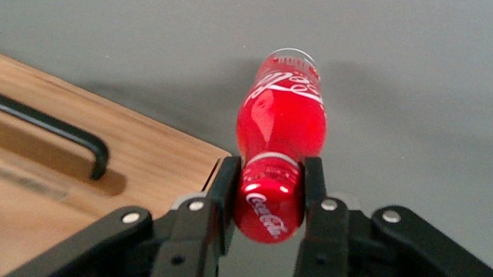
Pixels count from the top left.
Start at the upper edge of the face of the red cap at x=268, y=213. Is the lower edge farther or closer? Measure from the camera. farther
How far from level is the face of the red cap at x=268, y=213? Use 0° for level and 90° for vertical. 7°
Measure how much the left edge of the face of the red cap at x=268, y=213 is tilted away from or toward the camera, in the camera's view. away by 1°
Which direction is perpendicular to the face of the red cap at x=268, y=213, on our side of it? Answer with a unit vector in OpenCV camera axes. [-0.07, 0.52, -0.85]
